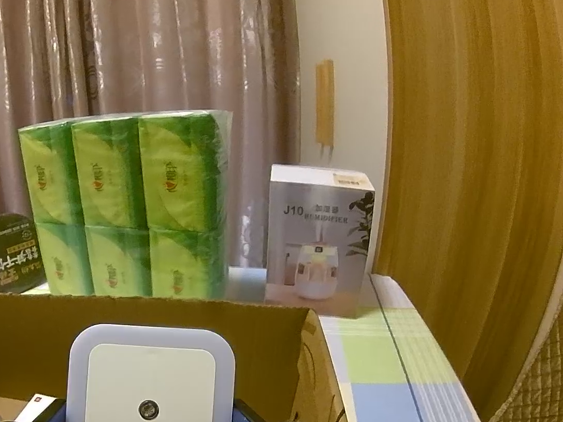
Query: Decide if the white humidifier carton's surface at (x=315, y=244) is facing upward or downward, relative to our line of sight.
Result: down
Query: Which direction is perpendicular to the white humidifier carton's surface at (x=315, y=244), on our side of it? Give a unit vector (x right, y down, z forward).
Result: (0.00, 0.25, -0.97)
